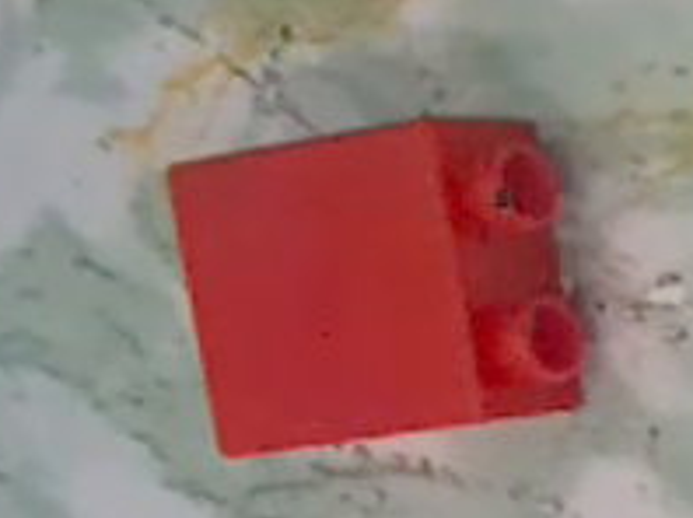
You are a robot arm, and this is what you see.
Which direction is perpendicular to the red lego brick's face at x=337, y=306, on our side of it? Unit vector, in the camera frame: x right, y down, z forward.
x=-0.72, y=0.04, z=-0.69

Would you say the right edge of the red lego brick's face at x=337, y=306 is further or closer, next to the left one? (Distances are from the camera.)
closer

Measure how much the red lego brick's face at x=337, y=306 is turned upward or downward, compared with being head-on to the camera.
downward by 4°

